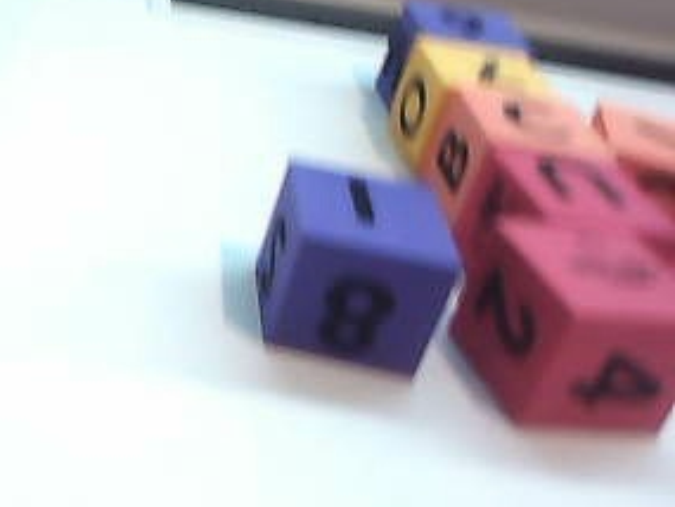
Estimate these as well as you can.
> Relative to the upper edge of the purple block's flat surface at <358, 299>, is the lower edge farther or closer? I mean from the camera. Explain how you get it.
Normal (right, down, forward): (0.10, 0.56, -0.82)
Result: farther
